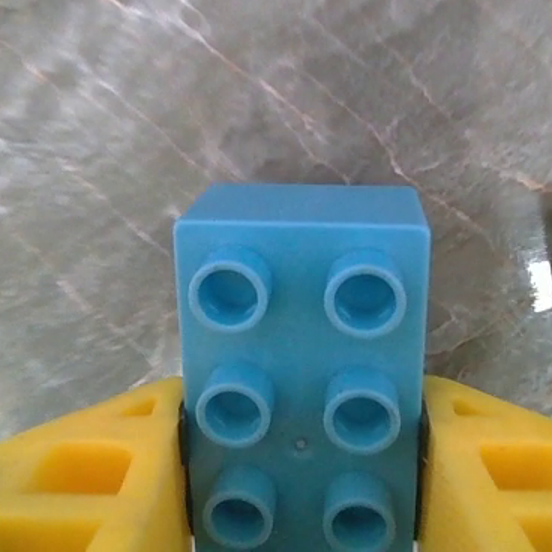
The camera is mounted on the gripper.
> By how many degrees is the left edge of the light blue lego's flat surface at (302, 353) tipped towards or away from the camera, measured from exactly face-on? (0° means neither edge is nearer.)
5 degrees away
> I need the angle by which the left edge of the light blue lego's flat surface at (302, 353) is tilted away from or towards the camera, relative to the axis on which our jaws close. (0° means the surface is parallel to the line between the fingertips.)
4 degrees away
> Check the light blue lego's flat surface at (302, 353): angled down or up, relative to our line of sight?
down
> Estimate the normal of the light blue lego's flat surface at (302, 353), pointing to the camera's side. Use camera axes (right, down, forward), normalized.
x=-0.13, y=0.34, z=-0.93
